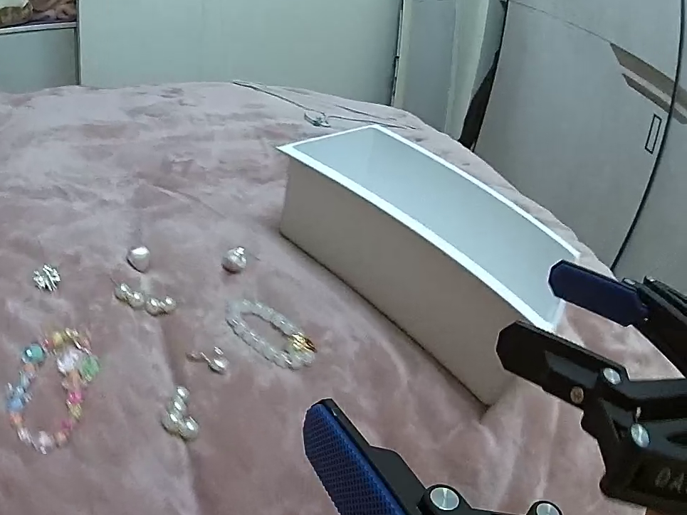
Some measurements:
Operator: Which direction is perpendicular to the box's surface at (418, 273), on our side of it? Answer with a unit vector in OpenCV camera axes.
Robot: x=-0.63, y=0.41, z=-0.66
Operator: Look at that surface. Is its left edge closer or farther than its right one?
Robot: farther
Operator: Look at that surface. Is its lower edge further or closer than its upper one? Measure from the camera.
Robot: further
